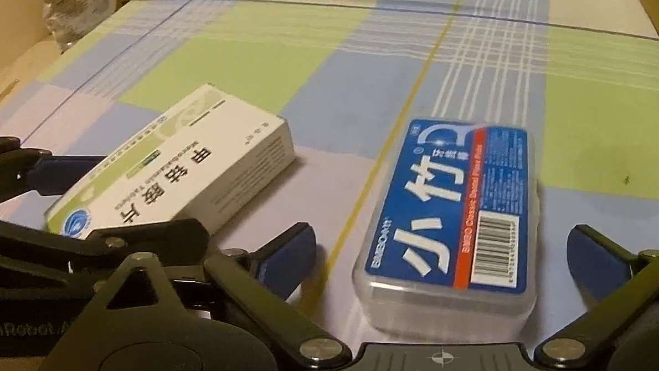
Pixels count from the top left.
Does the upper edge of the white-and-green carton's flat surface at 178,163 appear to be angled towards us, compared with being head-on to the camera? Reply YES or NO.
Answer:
NO
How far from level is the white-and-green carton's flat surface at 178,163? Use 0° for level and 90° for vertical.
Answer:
3 degrees
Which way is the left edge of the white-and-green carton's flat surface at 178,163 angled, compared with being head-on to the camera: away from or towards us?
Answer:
away from us
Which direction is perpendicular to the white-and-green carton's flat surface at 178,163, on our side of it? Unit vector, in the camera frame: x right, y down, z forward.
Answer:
[-0.14, -0.66, -0.74]
